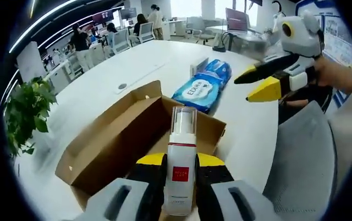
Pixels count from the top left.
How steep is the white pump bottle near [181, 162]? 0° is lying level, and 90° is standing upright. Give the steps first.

Ends: lower [178, 215]; upper [184, 106]
Axis, upper to lower (right, down, forward): x=-0.06, y=0.95, z=-0.31
Up: x=-0.08, y=-0.68, z=-0.73
Result: 24°

